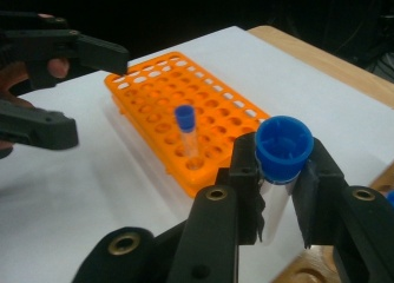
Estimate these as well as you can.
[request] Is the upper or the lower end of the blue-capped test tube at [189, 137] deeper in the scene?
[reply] lower
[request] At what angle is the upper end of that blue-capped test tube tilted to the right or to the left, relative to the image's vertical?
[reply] left by 10 deg
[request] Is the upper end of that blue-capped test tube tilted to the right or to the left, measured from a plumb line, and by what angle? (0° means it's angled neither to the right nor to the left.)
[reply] right by 2 deg
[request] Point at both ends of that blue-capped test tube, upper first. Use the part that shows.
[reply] [183, 105] and [195, 169]
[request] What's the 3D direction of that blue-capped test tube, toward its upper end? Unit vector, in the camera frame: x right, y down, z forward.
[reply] [-0.09, -0.62, -0.78]
